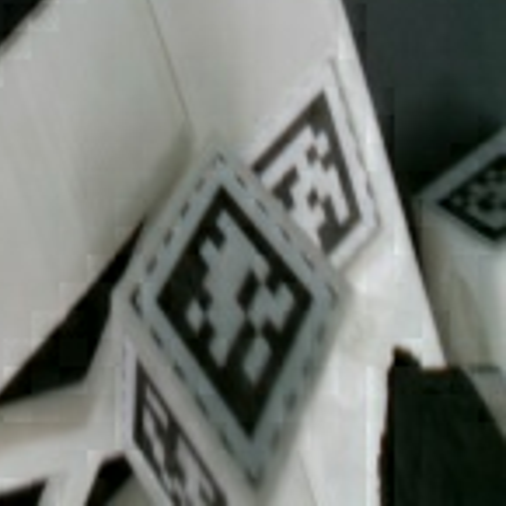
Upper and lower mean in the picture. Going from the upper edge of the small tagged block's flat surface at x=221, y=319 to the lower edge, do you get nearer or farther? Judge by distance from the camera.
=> Nearer.
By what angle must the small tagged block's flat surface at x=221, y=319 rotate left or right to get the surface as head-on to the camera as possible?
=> Turn it 9° left.
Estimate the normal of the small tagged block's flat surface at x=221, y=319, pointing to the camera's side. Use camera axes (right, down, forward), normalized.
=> [0.18, -0.54, -0.82]
